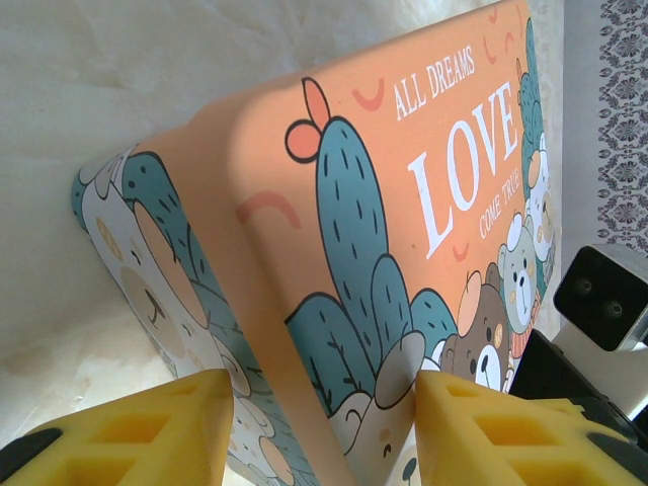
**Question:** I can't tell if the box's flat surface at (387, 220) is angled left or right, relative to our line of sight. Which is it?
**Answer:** right

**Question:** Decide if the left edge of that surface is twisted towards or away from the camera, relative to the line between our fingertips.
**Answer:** towards the camera

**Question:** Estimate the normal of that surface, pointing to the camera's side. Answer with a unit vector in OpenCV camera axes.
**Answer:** [0.75, 0.02, -0.66]

